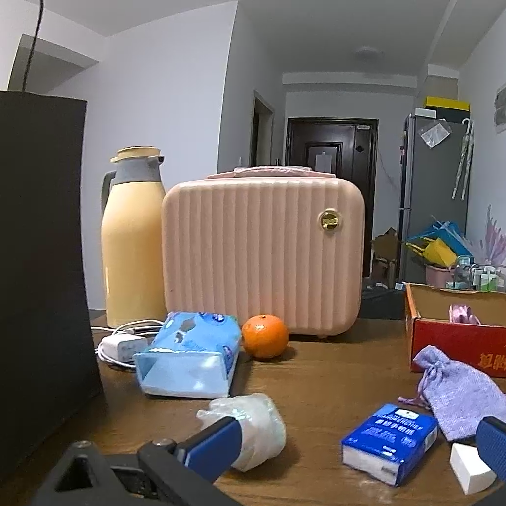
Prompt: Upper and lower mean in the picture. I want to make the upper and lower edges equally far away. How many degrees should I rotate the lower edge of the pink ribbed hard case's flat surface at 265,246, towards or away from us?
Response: Turn it 6° towards us

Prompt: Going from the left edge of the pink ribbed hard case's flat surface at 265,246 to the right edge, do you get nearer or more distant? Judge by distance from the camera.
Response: Nearer

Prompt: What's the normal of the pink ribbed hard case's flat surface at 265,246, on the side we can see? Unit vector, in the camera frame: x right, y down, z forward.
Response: (-0.24, 0.12, -0.96)

